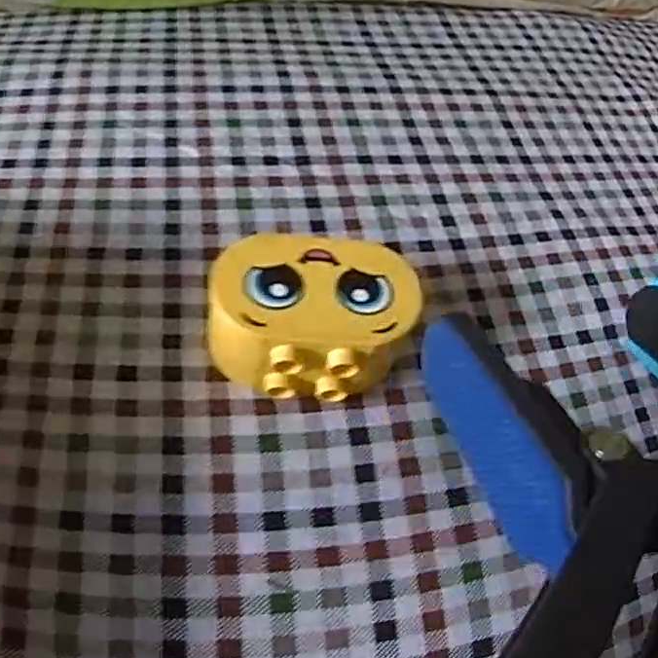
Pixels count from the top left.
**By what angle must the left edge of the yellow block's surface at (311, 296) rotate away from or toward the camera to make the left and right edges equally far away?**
turn it 11° away from the camera

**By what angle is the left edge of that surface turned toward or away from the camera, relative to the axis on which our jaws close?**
2° away from the camera

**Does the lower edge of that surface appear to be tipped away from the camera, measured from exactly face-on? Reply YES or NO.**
NO

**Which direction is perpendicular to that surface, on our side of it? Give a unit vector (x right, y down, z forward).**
x=0.18, y=-0.53, z=-0.83

